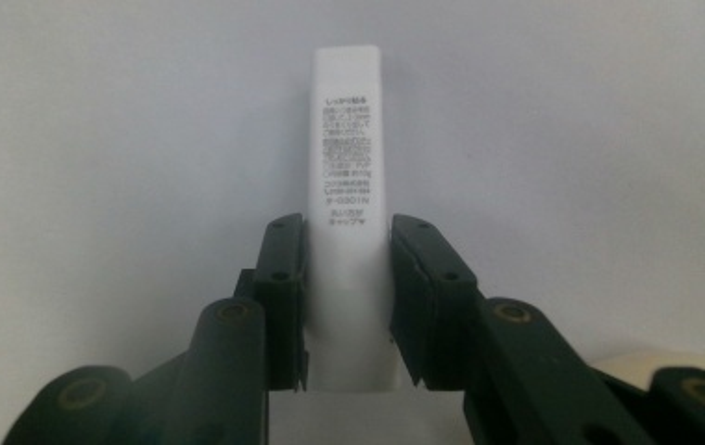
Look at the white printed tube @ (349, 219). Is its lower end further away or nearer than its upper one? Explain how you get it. Ends: lower (351, 390); upper (346, 47)
Axis, upper to lower (right, down, forward): [0.02, 0.99, -0.13]
Result: nearer
